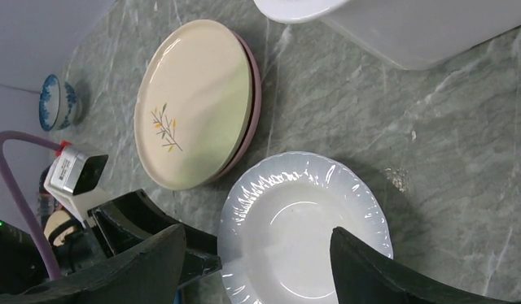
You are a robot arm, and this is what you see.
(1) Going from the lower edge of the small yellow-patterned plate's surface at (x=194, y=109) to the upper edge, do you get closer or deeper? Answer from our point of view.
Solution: Deeper
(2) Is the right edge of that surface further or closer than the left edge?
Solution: Closer
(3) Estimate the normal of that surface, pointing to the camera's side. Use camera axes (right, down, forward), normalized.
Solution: x=-0.61, y=-0.14, z=-0.78
